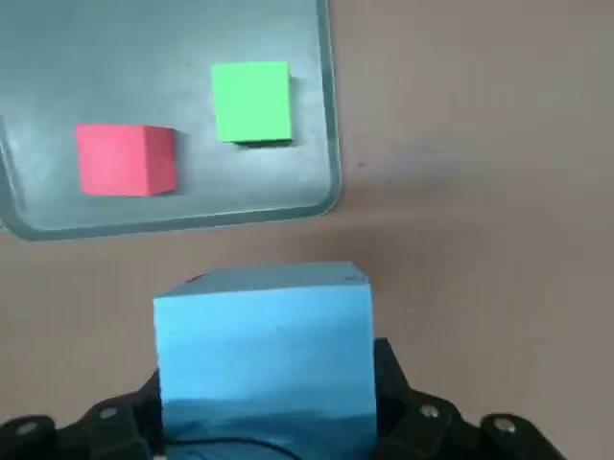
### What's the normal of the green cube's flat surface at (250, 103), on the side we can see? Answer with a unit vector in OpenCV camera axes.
(-0.03, 0.20, -0.98)

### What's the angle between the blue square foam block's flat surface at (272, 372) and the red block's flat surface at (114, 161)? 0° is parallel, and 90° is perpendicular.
13°

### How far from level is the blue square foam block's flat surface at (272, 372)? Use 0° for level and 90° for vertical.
13°

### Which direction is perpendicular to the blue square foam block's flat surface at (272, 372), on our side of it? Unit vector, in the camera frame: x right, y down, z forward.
(0.00, -0.02, -1.00)

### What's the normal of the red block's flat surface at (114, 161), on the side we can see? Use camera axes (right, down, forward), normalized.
(-0.05, 0.19, -0.98)

